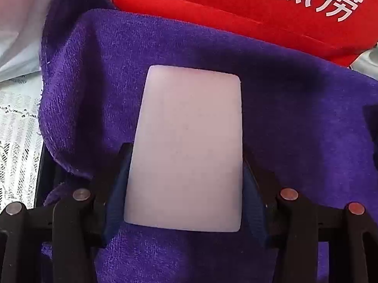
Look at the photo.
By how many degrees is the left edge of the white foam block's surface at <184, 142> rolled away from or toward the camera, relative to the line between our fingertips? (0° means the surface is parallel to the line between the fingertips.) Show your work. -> Normal (right, down, forward): (0.11, -0.34, -0.93)
Line between the fingertips: (1.00, 0.00, 0.03)
Result: 5° toward
